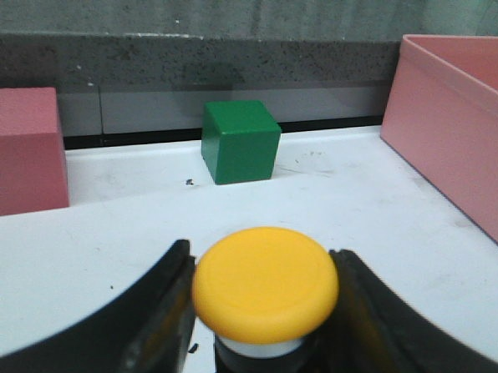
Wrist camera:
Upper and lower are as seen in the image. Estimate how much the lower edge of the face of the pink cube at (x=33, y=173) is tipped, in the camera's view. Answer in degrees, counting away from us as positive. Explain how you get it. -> Normal (right, down, forward): (0.36, 0.61, -0.70)
Result: 36
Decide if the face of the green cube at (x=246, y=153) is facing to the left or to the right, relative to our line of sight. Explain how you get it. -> Normal (right, down, forward): (0.32, 0.60, -0.73)
Result: Right.
